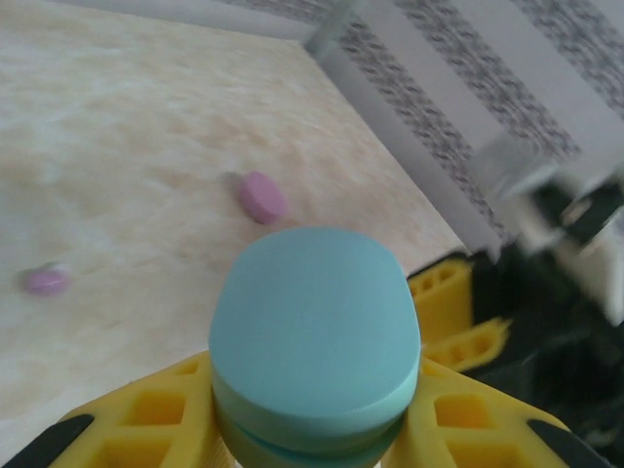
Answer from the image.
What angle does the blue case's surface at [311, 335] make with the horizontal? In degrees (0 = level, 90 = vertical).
36°.

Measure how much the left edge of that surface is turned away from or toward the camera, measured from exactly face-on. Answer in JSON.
{"direction": "toward", "degrees": 2}

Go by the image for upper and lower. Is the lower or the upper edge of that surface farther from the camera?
Upper.

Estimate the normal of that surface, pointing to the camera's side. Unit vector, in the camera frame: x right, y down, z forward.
[0.03, -0.78, -0.62]

